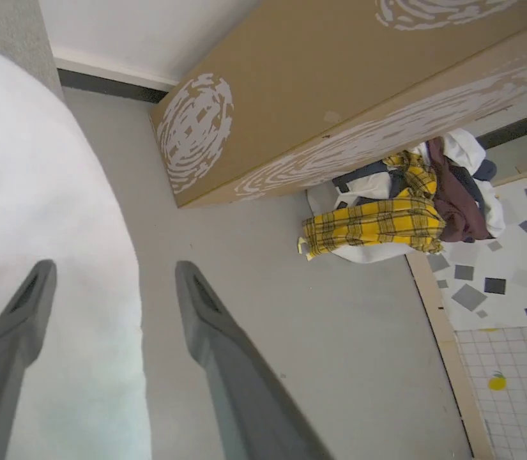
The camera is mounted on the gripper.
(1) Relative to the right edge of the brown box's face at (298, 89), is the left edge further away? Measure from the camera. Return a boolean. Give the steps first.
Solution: Normal (right, down, forward): x=-0.54, y=0.16, z=-0.82
Result: true
